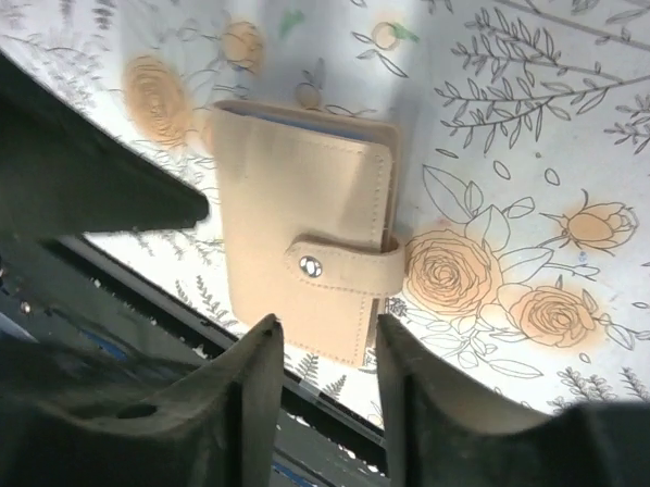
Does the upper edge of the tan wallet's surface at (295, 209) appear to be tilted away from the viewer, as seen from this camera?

nope

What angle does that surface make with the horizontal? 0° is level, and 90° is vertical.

3°

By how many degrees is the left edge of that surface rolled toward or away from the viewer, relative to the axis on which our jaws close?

away from the viewer by 28°

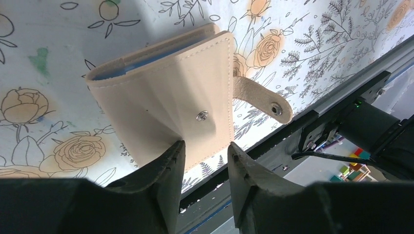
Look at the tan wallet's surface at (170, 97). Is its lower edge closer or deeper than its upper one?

deeper

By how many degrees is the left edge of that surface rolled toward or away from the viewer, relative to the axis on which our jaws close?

toward the viewer by 31°

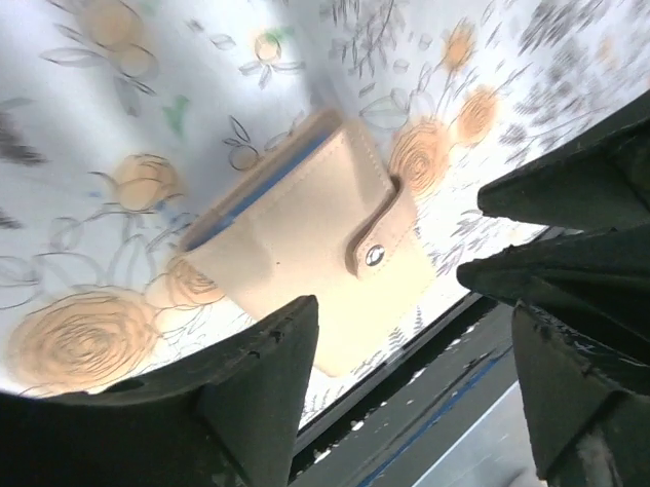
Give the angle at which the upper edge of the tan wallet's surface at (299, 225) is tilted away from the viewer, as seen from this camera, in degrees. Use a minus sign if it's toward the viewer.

-20

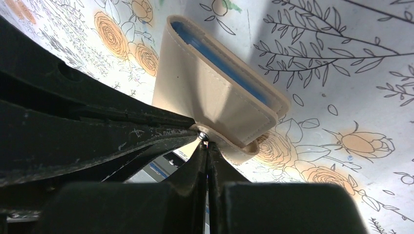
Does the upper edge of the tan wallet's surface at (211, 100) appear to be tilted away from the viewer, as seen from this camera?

nope

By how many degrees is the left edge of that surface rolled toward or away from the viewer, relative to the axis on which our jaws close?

away from the viewer by 32°

